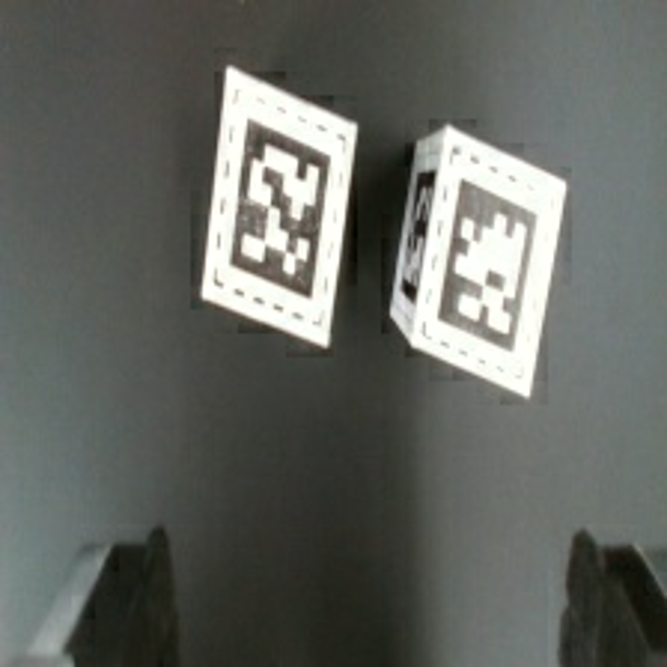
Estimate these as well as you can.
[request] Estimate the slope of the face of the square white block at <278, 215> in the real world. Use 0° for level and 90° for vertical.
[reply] 1°
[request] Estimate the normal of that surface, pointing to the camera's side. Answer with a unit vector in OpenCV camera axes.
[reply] [0.07, 0.15, -0.99]
